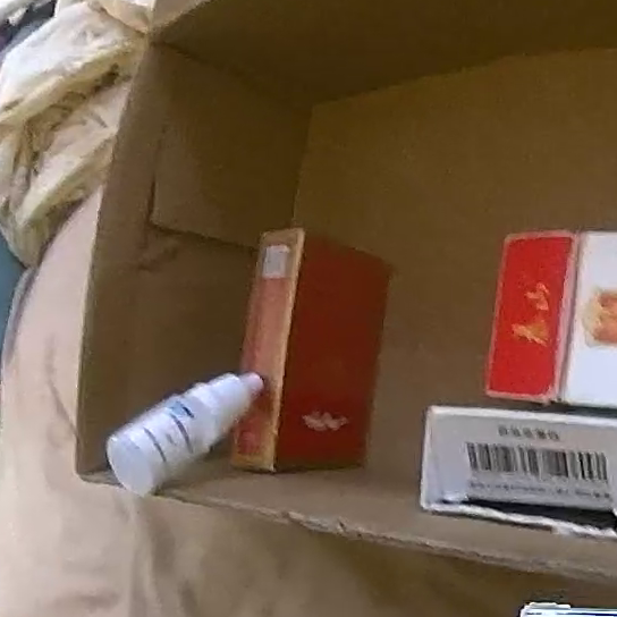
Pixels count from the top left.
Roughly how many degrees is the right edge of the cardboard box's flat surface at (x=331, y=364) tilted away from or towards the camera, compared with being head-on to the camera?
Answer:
away by 35°
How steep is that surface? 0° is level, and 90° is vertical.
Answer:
75°
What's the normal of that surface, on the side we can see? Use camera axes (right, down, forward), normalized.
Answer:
x=0.55, y=-0.12, z=-0.83
